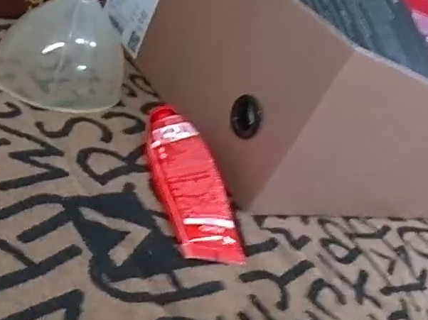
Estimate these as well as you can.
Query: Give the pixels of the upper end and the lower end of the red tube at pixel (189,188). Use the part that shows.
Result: (156,106) and (221,272)
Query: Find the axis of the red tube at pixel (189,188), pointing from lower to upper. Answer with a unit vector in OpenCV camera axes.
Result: (-0.31, -0.69, 0.65)
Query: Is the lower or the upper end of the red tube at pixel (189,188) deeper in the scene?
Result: Upper.
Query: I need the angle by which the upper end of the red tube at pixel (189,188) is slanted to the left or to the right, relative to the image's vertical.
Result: 22° left.
